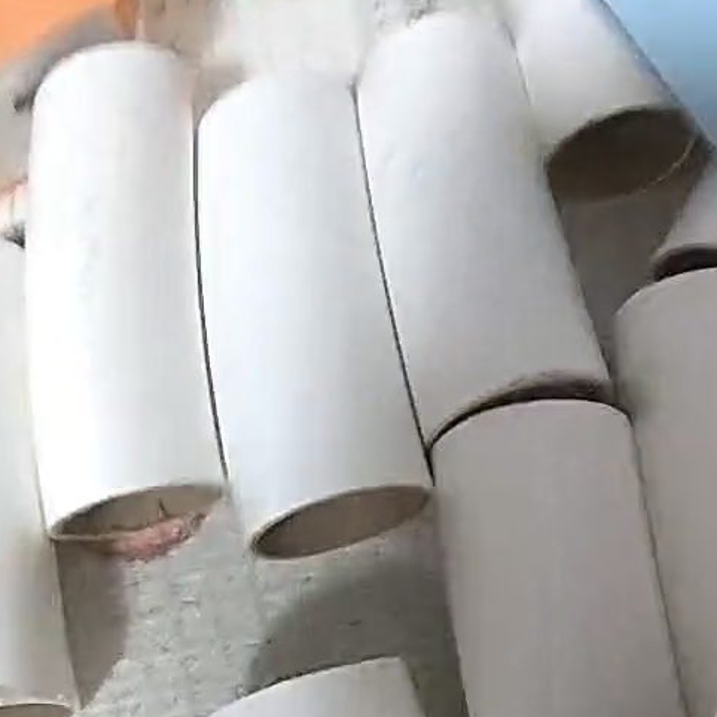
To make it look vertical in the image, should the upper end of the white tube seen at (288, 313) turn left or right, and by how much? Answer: Turn it 7 degrees right.
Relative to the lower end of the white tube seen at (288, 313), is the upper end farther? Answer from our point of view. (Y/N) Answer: Y
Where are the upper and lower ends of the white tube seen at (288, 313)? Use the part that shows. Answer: (273, 74) and (332, 549)
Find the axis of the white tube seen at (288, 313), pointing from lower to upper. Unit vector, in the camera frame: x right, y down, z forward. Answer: (-0.19, -0.88, 0.43)
